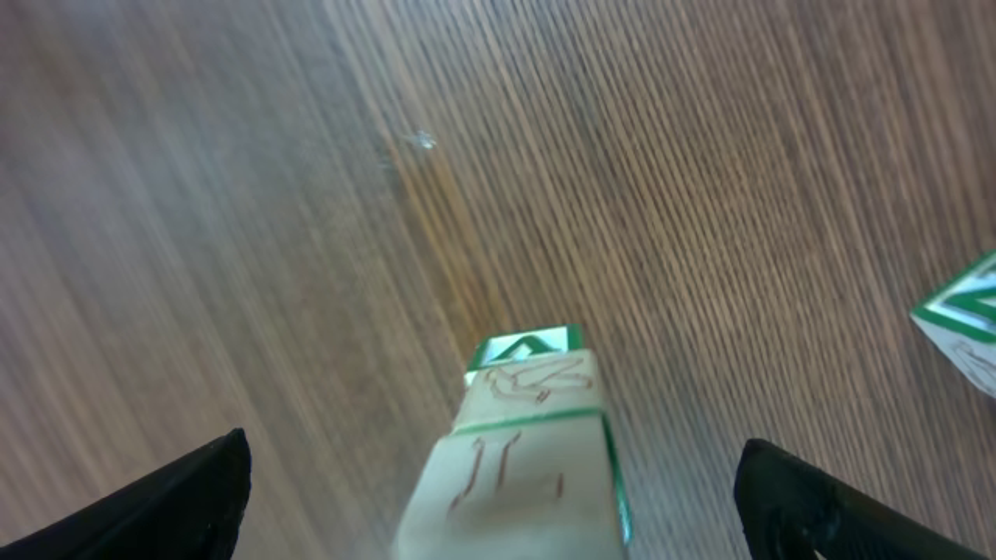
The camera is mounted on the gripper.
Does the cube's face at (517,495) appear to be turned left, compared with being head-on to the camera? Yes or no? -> Yes
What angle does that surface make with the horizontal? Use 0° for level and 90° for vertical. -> 84 degrees
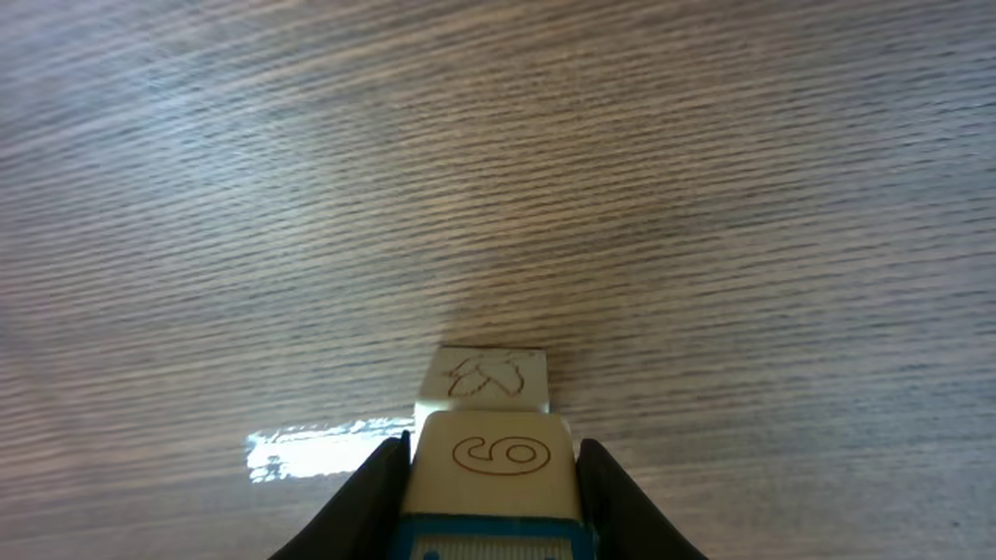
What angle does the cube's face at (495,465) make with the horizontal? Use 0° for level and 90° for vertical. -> 86 degrees
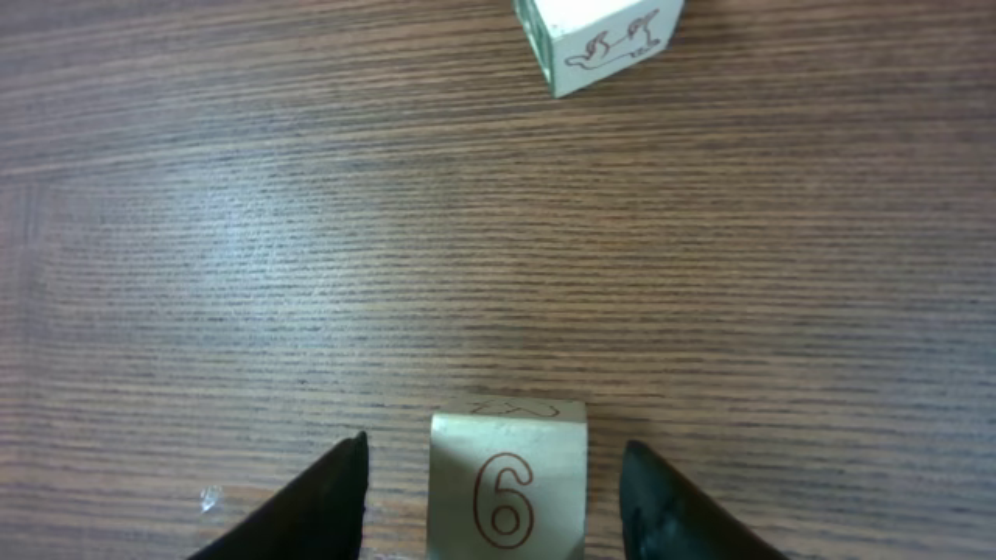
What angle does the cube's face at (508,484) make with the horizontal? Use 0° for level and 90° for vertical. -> 3 degrees
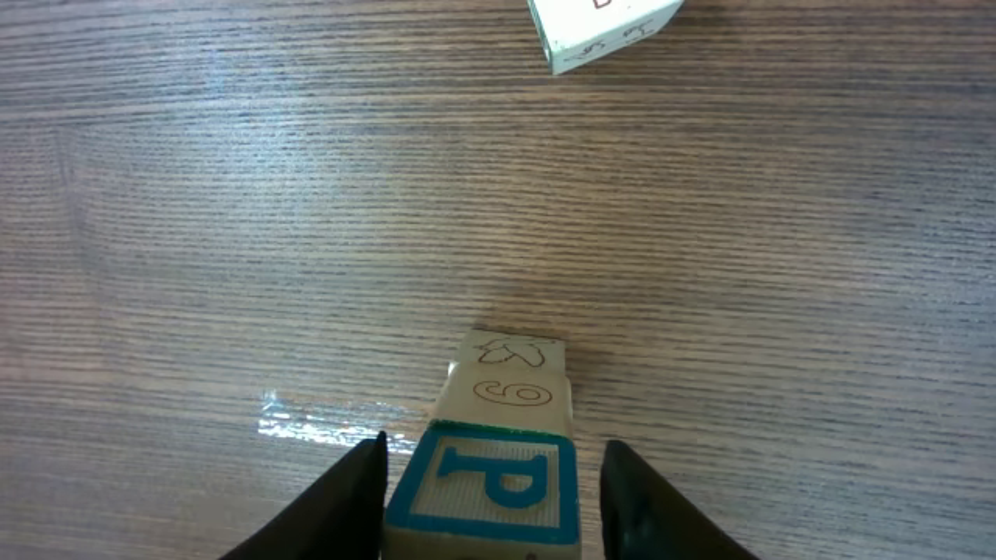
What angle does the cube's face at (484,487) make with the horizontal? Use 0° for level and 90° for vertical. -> 87 degrees
